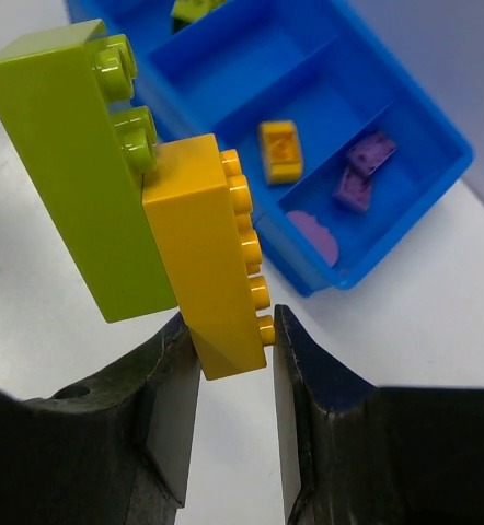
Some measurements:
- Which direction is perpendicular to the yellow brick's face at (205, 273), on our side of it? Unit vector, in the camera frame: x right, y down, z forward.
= x=0.15, y=0.60, z=-0.78
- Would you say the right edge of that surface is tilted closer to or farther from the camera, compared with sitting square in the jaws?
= farther
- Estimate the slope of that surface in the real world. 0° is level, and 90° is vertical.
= 48°
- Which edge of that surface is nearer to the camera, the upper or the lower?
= upper
